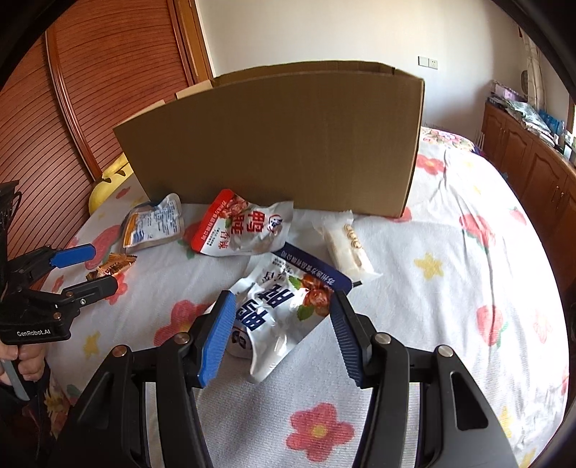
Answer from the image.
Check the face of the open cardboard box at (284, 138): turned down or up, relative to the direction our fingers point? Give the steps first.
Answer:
Normal (right, down, forward): [-0.25, 0.75, -0.61]
Fingers: [-0.03, -0.22, 0.97]
Result: down
